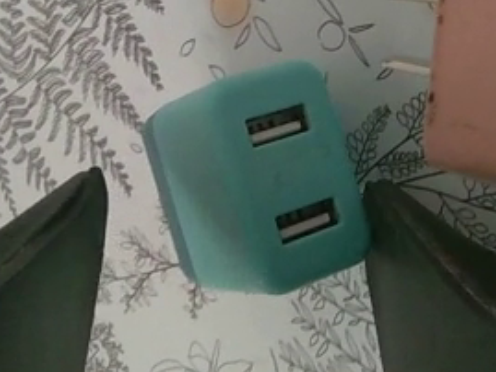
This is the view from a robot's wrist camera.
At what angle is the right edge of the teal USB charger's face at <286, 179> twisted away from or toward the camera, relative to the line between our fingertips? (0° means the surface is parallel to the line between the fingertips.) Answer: Away by 13°
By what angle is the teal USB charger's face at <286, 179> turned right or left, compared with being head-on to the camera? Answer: Right by 16°
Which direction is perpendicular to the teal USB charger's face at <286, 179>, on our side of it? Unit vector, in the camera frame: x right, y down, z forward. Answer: [0.23, 0.02, -0.97]
